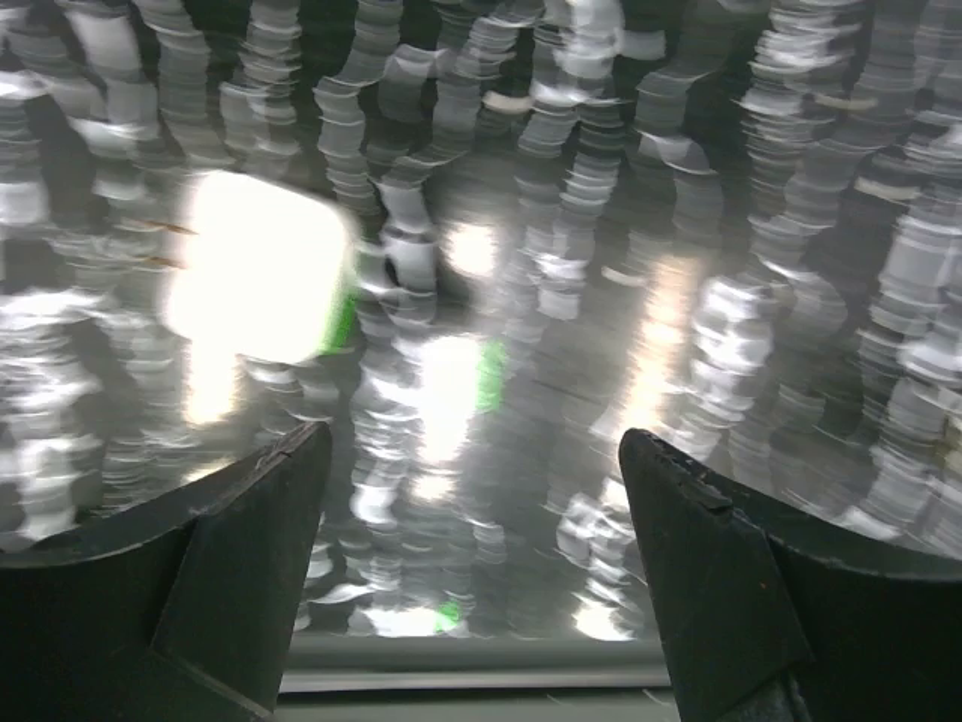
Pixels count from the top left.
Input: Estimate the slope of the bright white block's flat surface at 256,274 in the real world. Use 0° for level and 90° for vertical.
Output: 1°
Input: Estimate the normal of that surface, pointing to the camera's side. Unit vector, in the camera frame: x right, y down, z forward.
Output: (0.20, 0.27, -0.94)
